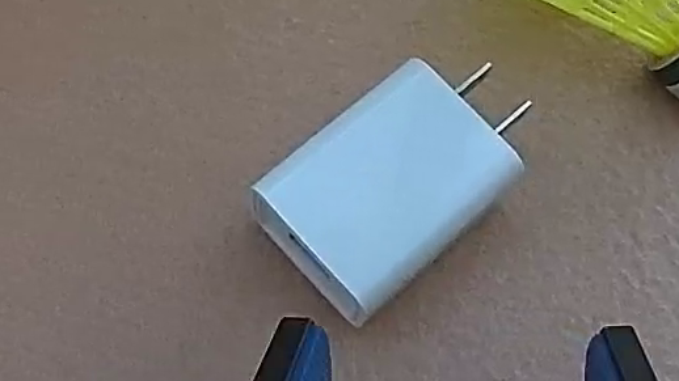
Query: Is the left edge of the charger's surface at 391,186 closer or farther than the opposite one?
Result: Closer.
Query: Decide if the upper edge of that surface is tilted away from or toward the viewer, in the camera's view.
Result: Away.
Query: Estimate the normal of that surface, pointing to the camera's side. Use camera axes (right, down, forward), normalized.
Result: [0.08, -0.33, -0.94]
